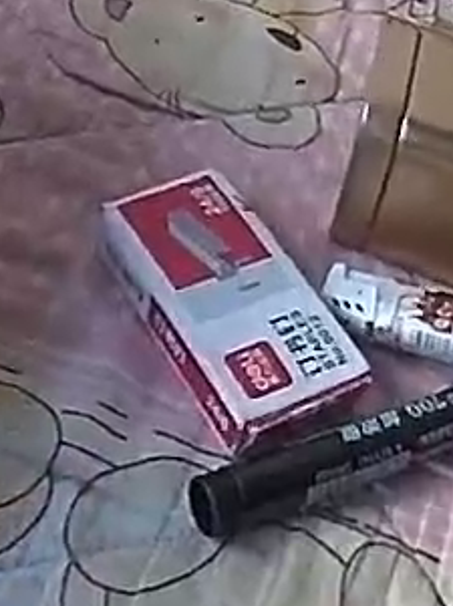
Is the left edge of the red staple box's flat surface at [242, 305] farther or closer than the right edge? Closer.
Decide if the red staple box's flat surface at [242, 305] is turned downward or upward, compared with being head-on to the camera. Up.
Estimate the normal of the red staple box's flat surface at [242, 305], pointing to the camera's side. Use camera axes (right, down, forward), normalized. (0.20, -0.63, -0.75)
